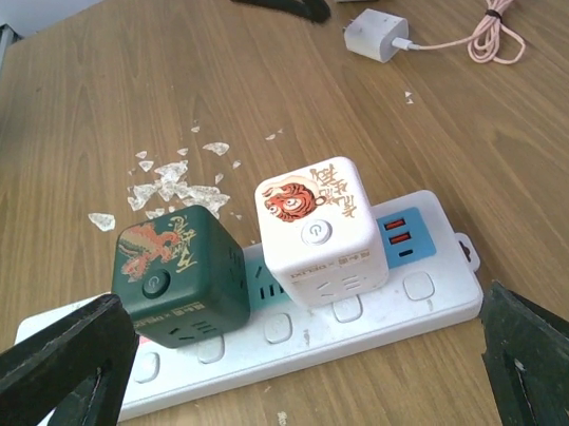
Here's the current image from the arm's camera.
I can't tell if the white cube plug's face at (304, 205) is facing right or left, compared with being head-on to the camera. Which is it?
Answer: Left.
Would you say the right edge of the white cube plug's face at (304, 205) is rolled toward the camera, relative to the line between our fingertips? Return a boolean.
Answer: True
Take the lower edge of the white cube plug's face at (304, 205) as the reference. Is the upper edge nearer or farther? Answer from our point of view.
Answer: Farther.
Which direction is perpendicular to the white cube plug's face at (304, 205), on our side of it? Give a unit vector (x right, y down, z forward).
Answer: [-0.29, -0.49, -0.82]
